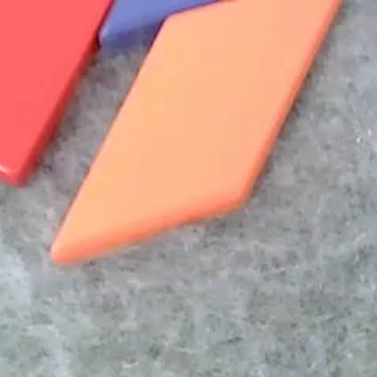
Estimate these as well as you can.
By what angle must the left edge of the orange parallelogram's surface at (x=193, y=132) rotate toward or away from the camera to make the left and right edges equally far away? turn it 5 degrees toward the camera
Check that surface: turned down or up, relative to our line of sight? up
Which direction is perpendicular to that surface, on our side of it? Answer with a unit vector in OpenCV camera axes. (-0.09, -0.28, -0.96)
